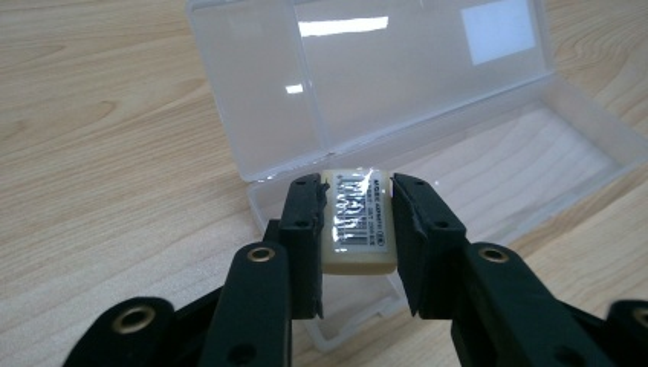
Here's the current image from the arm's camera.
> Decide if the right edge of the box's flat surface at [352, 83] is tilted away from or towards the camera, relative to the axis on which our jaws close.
away from the camera
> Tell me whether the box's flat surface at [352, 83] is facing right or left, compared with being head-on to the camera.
right
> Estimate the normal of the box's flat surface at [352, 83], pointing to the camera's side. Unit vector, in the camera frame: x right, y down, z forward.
[0.45, 0.13, -0.88]
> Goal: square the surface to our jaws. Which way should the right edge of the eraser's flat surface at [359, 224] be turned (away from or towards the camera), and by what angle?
turn it 1 deg towards the camera
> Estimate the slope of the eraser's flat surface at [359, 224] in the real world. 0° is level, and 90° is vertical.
5 deg
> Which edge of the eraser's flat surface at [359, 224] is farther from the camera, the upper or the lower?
the upper edge
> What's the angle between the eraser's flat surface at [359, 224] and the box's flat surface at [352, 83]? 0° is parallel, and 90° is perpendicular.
49 deg
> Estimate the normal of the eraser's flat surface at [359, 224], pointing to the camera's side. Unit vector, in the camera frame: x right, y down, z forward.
[0.02, -0.58, -0.82]
